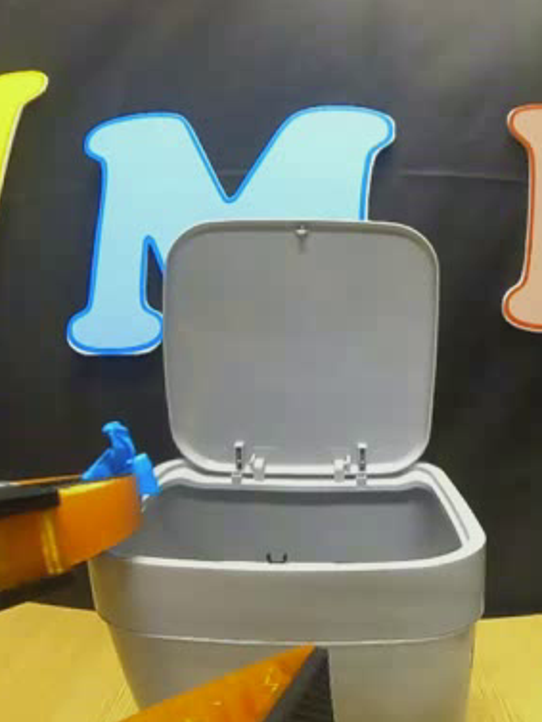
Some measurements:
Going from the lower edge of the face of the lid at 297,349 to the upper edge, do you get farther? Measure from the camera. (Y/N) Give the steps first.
Normal (right, down, forward): x=-0.11, y=0.22, z=-0.97
Result: N
